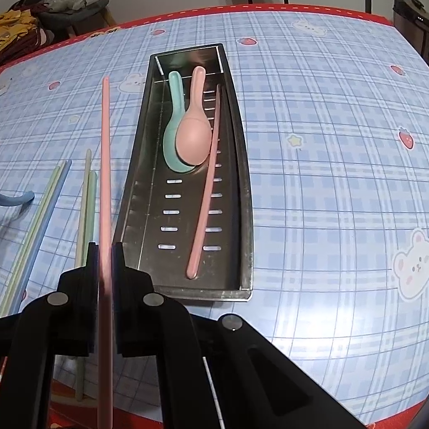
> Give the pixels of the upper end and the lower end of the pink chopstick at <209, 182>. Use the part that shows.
<218, 85> and <189, 278>
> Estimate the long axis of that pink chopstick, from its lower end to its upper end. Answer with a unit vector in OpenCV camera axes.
(0.14, -0.88, 0.45)
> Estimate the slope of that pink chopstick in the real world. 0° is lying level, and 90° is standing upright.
1°
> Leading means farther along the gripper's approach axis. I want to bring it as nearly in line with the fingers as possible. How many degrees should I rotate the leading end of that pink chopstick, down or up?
turn it 47° down
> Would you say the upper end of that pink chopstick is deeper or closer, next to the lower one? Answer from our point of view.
deeper
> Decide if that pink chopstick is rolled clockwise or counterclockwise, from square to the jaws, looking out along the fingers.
clockwise
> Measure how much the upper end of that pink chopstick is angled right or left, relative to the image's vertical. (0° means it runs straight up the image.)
9° right
